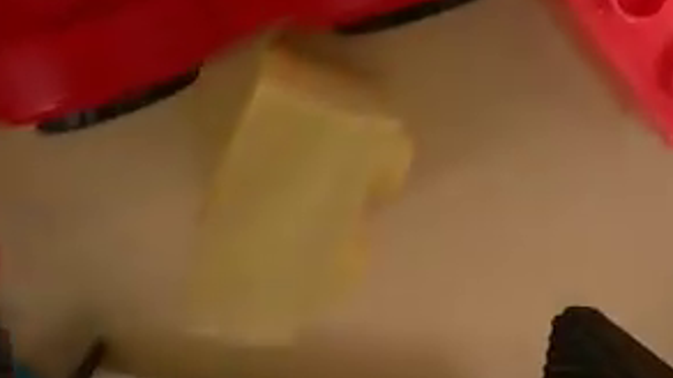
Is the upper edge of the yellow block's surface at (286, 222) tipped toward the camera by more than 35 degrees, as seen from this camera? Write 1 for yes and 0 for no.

0

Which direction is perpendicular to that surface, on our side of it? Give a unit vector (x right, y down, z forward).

(0.04, 0.40, -0.92)

